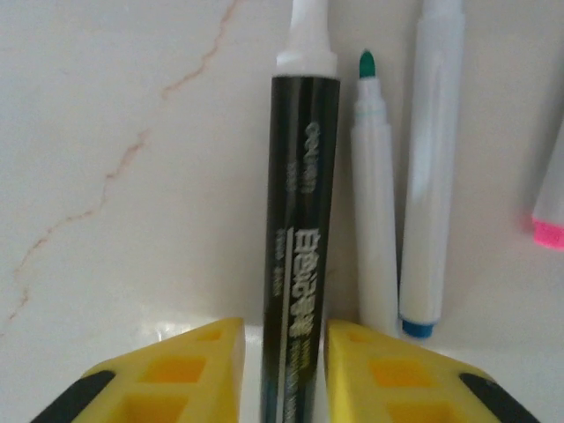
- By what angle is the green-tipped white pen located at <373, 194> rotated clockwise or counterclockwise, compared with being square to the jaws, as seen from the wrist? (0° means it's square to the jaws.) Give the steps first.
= Ends: upper <367, 49>; lower <378, 336>
Axis, lower to upper (right, down, forward): [-0.10, -0.97, -0.23]
Fingers: [0.01, -0.45, 0.89]
Result: 6 degrees CCW
